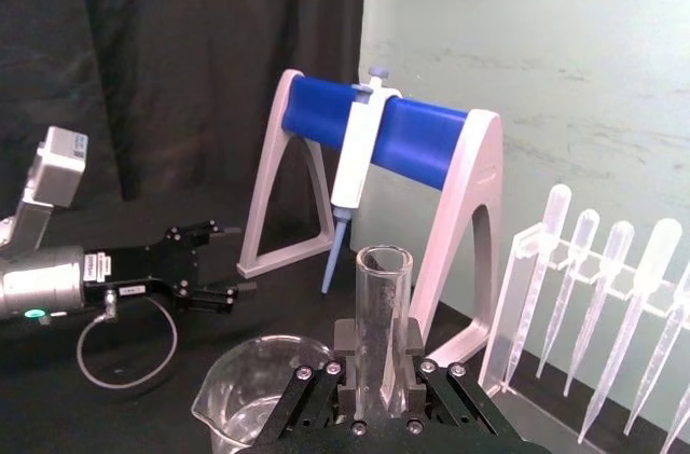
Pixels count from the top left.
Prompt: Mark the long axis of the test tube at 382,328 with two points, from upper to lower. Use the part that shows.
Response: 387,246 and 377,420

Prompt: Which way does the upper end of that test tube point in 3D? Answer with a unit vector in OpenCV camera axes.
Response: x=0.02, y=-0.94, z=-0.33

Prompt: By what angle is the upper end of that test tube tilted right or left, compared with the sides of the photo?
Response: 3° right.

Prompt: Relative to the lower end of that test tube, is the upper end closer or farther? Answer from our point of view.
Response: Closer.

